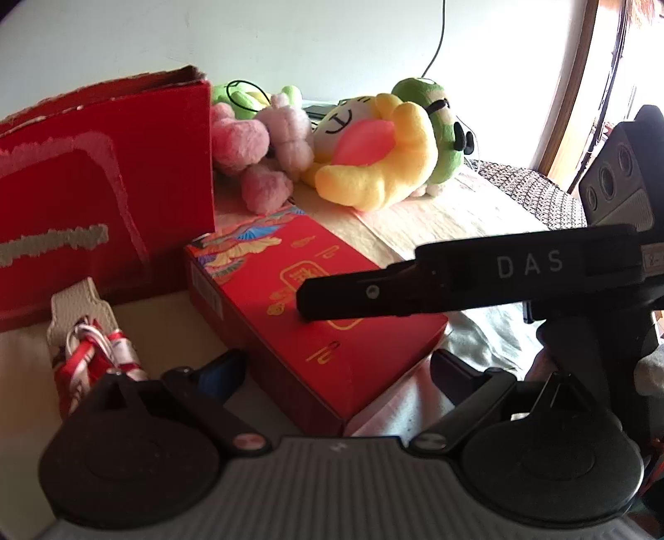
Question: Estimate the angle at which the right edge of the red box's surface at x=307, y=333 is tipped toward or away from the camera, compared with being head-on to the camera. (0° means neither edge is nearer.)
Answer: Away by 5°.

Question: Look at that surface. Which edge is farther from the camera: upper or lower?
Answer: Upper.

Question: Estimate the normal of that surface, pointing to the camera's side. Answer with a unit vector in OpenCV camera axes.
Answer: [0.13, -0.75, -0.65]

